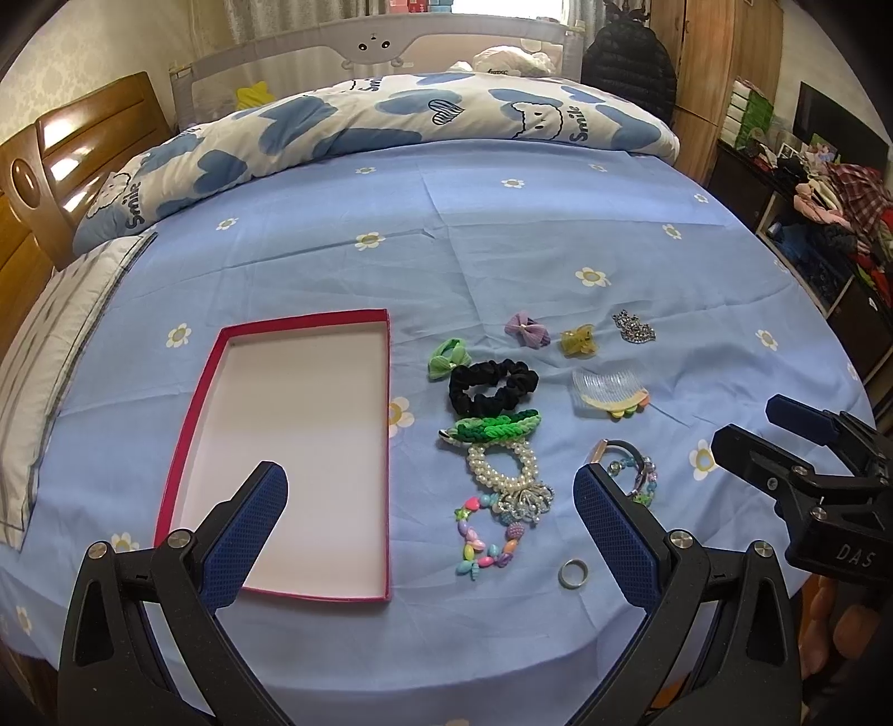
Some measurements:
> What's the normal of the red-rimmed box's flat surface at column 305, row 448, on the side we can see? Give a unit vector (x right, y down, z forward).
(0.01, -0.64, -0.77)
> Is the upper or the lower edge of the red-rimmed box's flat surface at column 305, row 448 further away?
Upper.
